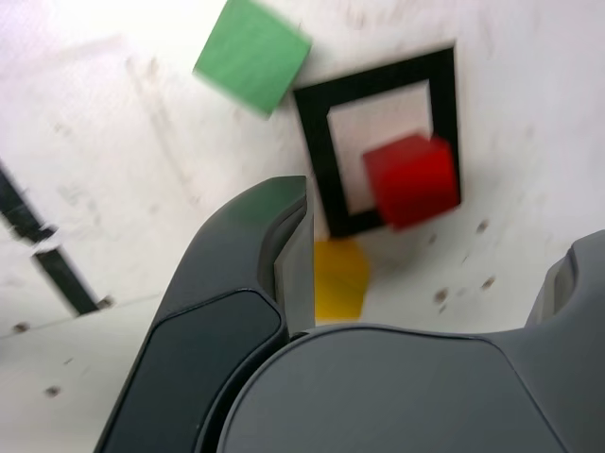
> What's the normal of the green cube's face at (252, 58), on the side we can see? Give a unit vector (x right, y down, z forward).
x=0.11, y=0.39, z=-0.91
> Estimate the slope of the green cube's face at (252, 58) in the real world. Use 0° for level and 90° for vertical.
4 deg
